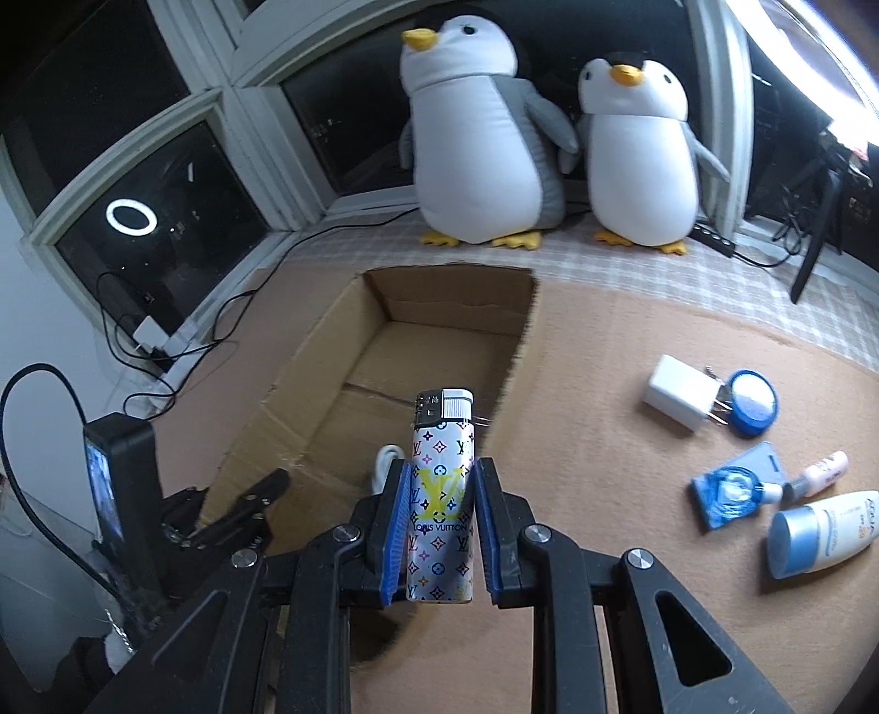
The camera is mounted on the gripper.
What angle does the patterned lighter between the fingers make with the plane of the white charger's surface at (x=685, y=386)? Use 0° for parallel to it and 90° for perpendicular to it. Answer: 12°
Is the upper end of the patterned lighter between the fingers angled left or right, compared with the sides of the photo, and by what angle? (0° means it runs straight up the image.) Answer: right by 2°
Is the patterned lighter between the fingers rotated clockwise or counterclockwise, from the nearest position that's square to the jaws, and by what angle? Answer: clockwise by 2°
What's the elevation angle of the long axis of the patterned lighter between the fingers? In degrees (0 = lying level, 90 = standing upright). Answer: 13°
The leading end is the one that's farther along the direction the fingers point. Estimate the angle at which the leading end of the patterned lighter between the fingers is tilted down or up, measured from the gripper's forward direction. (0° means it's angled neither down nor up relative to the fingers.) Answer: up by 52°
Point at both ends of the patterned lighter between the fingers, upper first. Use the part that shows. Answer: (x=444, y=388) and (x=438, y=602)
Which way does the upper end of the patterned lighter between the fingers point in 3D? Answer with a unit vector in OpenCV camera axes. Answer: (0.03, -0.89, 0.46)
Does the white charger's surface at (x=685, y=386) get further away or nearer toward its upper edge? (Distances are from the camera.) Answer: further away
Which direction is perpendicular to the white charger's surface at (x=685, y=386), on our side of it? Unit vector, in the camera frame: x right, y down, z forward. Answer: (-0.32, -0.62, -0.72)
